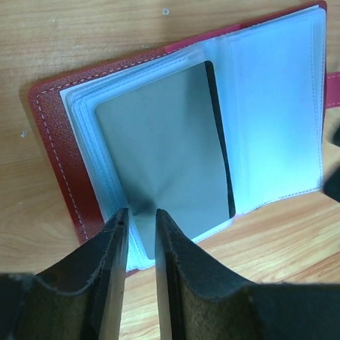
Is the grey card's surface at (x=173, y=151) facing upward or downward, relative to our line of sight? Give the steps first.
Normal (right, down, forward): (0.48, 0.28, -0.83)
Result: downward
